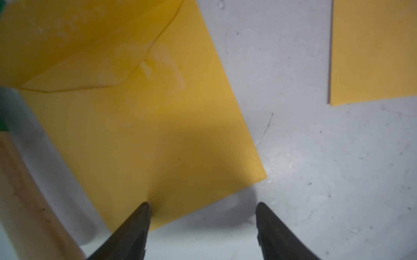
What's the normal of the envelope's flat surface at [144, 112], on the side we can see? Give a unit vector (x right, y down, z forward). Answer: (0.04, 0.21, -0.98)
